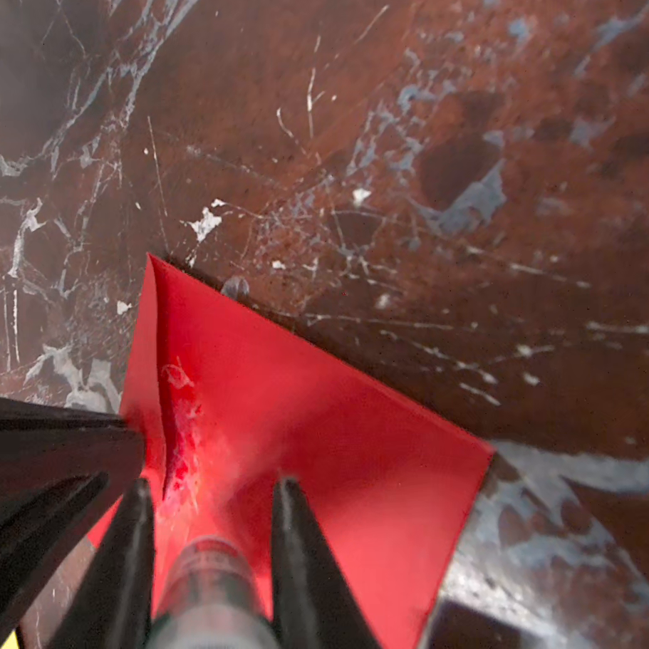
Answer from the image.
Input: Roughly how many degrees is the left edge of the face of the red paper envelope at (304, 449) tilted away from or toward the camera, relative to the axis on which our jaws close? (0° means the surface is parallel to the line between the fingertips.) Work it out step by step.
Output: Normal (right, down, forward): (-0.43, 0.12, -0.90)
Line between the fingertips: (0.97, -0.01, 0.23)
Result: 38° away from the camera
